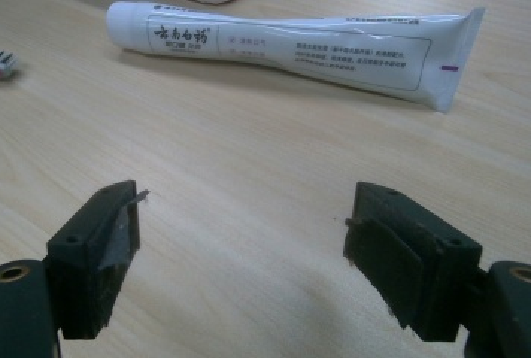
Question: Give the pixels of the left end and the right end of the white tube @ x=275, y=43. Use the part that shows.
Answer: x=106, y=25 and x=465, y=66

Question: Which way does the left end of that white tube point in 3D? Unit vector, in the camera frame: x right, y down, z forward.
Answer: [-0.97, -0.21, 0.09]

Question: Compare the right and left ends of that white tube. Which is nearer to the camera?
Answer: right

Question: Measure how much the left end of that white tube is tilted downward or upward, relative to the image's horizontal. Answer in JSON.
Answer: {"direction": "up", "degrees": 6}

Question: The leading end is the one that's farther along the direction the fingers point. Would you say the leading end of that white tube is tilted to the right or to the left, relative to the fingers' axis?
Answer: left

